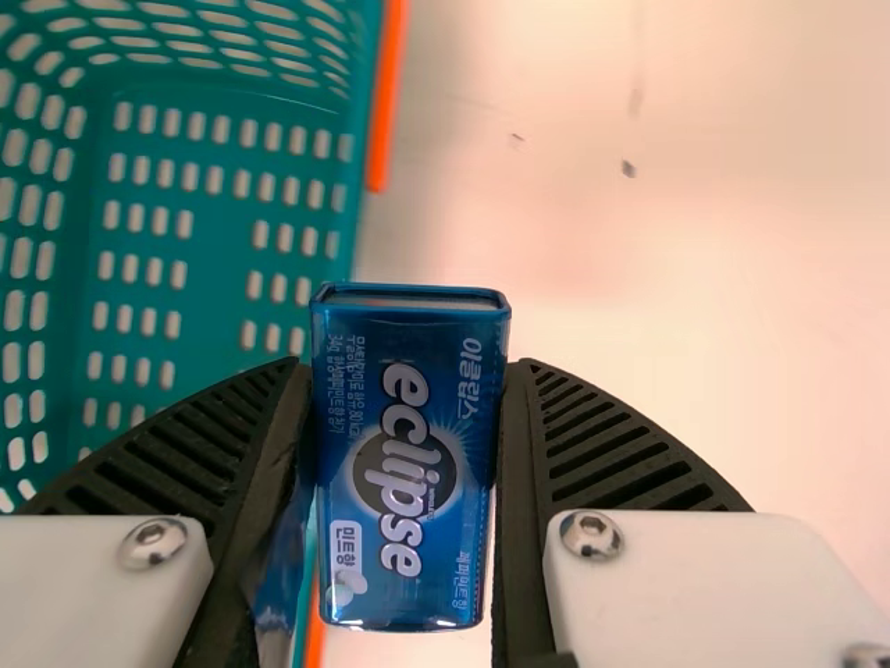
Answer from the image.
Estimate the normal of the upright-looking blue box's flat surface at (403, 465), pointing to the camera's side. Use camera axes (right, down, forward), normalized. [-0.01, 0.23, -0.97]
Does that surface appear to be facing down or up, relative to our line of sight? Down
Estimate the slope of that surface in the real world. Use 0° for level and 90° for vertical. 10 degrees
